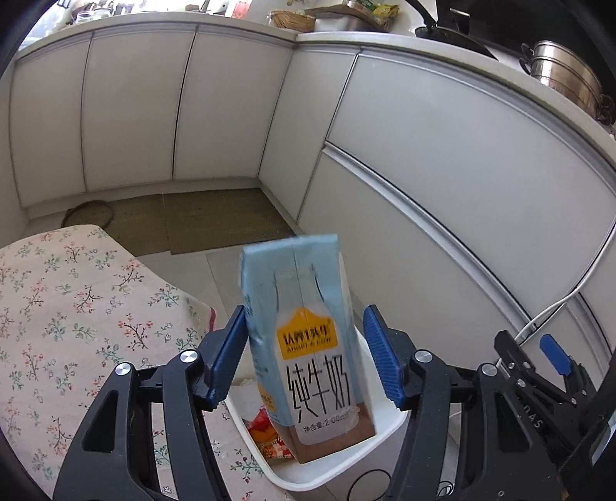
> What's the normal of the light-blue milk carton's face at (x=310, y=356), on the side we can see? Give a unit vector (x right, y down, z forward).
[0.26, -0.29, -0.92]
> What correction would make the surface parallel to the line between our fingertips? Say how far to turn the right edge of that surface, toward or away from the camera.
Turn it toward the camera by 14°.
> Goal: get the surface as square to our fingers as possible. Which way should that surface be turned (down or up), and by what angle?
Turn it down by 33°.
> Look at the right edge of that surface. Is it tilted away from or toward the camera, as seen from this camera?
Away.
